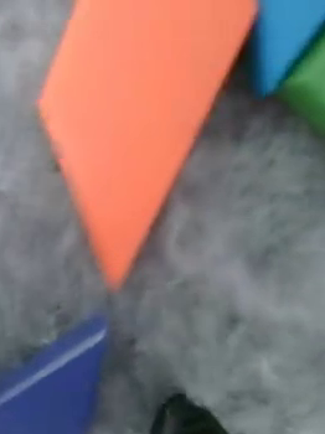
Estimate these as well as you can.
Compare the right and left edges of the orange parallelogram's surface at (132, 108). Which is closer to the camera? left
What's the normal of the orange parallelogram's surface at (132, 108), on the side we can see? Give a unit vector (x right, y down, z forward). [0.27, 0.21, -0.94]
